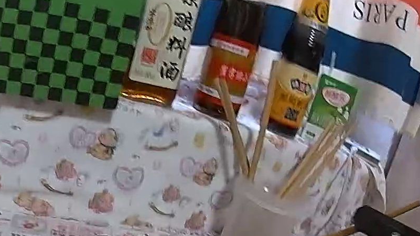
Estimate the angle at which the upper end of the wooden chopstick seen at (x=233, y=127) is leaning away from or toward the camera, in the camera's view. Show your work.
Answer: Ends: upper (x=219, y=77); lower (x=246, y=176)
Axis, lower to upper (right, down, forward): x=-0.28, y=-0.96, z=0.00
Result: 3° toward
